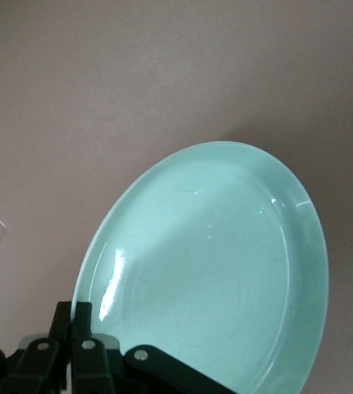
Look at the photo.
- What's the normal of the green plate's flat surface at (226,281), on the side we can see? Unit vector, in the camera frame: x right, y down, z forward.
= (0.45, 0.12, -0.88)
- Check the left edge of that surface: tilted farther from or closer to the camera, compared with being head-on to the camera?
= Closer.
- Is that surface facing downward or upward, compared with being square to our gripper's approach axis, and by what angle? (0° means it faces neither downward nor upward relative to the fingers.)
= 3 degrees down.
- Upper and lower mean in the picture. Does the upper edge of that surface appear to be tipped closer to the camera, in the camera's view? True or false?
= True.
